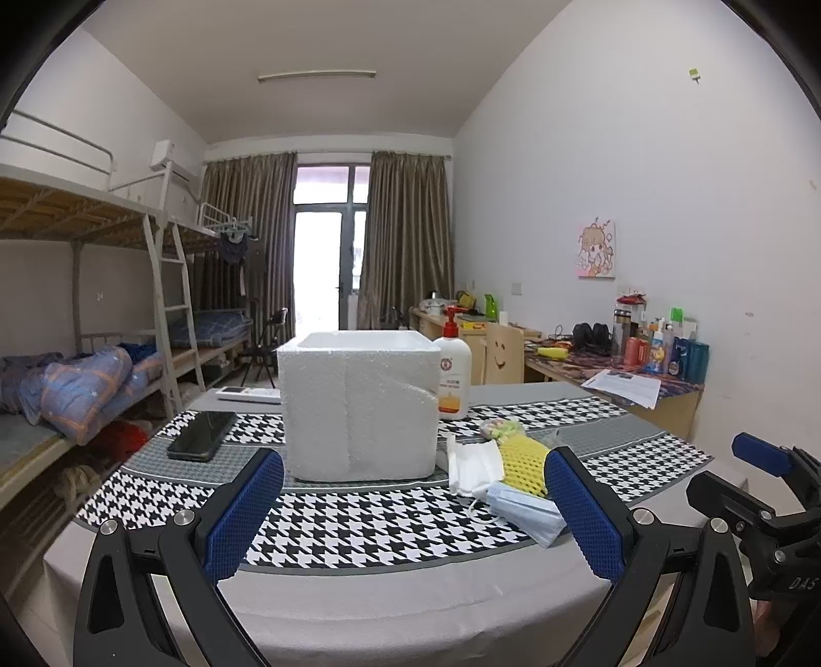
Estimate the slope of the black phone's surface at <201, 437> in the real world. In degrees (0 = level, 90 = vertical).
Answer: 0°
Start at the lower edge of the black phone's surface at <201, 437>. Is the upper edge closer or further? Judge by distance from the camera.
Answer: further
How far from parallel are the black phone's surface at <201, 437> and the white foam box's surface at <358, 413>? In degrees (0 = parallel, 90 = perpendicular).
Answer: 89°
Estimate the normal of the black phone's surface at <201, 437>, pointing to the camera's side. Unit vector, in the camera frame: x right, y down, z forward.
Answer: (0.03, -0.99, -0.14)
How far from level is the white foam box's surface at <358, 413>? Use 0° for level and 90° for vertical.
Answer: 89°
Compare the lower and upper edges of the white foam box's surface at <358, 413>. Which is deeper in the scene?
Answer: the lower edge
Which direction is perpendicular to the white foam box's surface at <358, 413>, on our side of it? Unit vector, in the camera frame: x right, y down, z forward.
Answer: (0.16, 0.14, -0.98)
